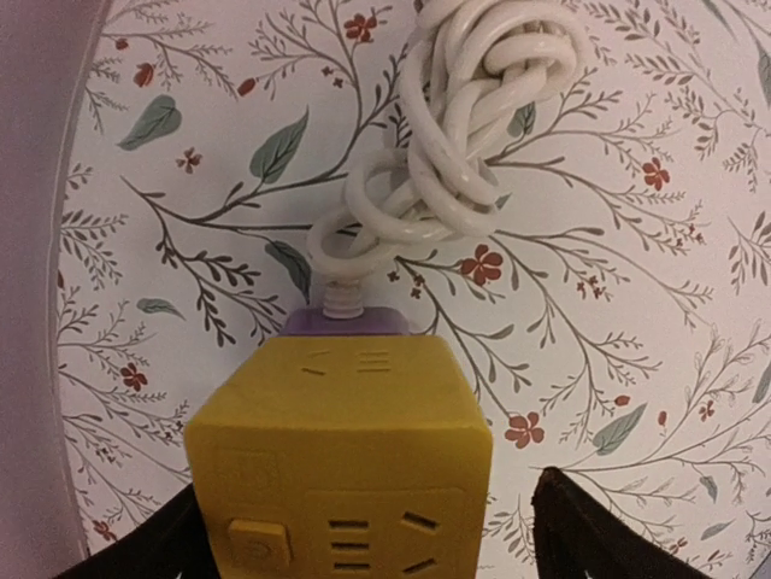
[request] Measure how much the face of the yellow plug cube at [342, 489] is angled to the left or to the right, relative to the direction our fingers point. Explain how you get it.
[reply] Normal (right, down, forward): x=-0.01, y=0.09, z=-1.00
Fingers: x=0.00, y=-0.43, z=0.90
Result: Left by 1°
